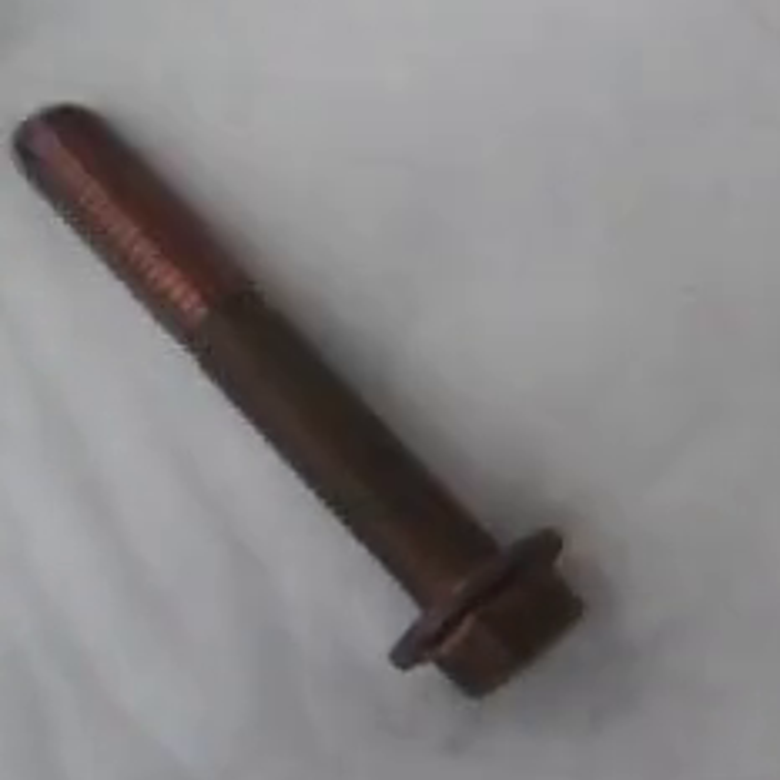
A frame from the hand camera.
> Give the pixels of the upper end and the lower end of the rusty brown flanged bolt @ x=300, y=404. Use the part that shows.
x=37, y=115 and x=533, y=660
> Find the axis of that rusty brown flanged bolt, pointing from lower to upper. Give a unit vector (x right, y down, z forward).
(-0.61, -0.74, 0.29)
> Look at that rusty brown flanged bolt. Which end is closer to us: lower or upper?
the lower end
